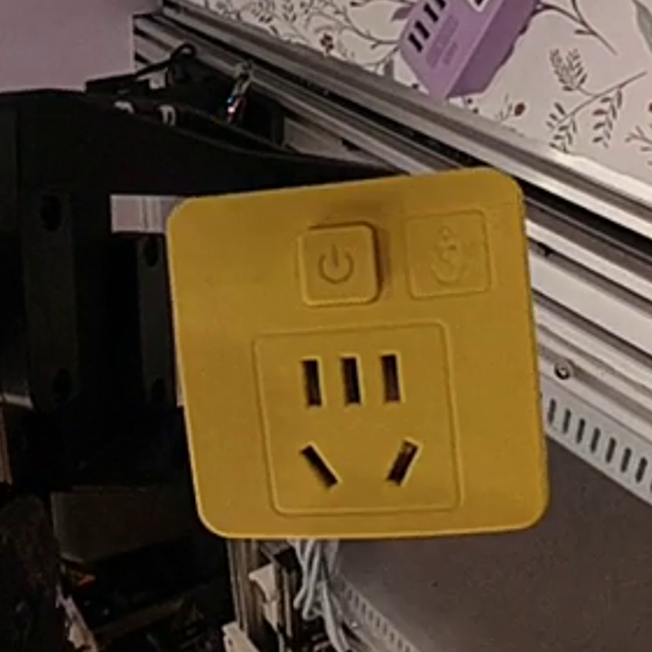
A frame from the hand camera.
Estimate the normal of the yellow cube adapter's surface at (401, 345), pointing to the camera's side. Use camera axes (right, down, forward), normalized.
(-0.23, 0.12, -0.97)
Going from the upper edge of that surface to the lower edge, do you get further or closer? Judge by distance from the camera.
further
